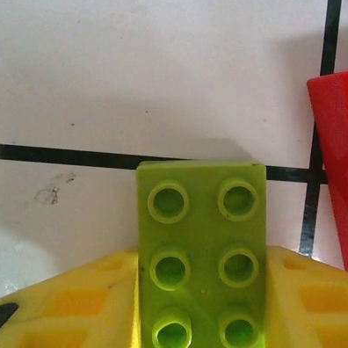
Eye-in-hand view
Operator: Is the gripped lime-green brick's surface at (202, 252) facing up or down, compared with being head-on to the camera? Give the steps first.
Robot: Normal (right, down, forward): x=0.01, y=0.18, z=-0.98
Result: Down
